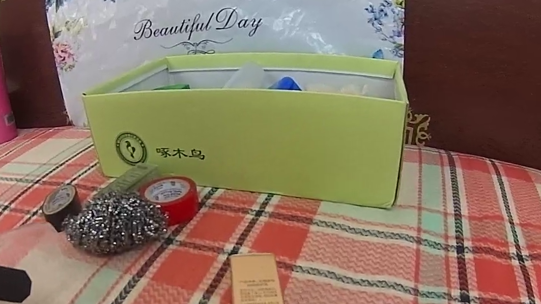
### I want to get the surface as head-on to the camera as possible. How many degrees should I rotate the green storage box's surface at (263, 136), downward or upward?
Turn it 24° up.

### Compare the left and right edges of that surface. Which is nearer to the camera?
Right.

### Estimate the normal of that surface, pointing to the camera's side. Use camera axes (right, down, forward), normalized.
(-0.28, 0.43, -0.86)

